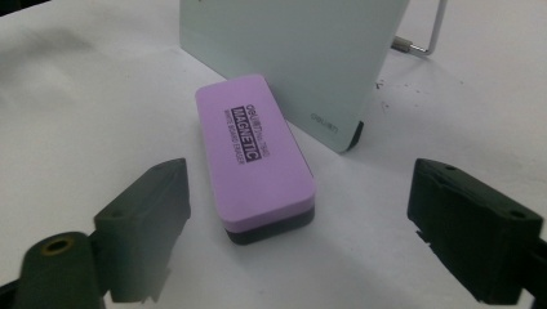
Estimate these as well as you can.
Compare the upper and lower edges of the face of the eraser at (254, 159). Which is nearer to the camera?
Lower
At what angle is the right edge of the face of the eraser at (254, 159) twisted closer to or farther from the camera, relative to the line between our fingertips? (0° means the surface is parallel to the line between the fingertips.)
6 deg closer
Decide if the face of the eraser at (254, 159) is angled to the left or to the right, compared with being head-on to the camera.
Left
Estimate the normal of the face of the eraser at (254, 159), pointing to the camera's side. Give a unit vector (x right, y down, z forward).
(-0.09, -0.63, -0.77)
